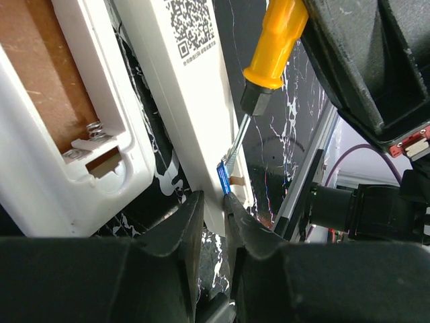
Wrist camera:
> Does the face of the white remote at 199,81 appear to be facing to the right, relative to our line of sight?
yes
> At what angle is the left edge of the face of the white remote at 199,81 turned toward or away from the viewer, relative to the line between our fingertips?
toward the viewer by 56°
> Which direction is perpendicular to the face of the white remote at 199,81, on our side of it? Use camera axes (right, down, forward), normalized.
x=0.83, y=0.18, z=-0.53
